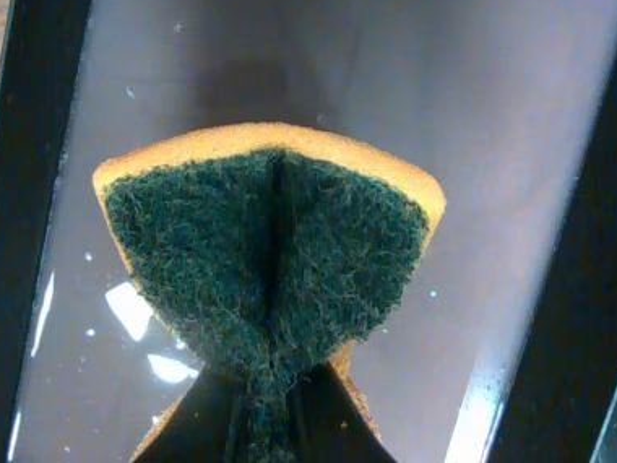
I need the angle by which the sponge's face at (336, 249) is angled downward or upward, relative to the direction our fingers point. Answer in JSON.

{"direction": "up", "degrees": 35}

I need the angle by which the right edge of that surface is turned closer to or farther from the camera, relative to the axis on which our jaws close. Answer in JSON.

{"direction": "closer", "degrees": 3}

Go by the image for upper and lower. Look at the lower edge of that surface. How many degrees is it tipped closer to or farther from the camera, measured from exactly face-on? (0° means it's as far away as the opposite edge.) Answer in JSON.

{"direction": "closer", "degrees": 1}

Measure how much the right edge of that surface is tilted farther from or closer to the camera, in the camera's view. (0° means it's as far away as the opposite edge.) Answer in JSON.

{"direction": "farther", "degrees": 4}

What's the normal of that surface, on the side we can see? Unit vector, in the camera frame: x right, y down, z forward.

x=0.02, y=-0.04, z=-1.00

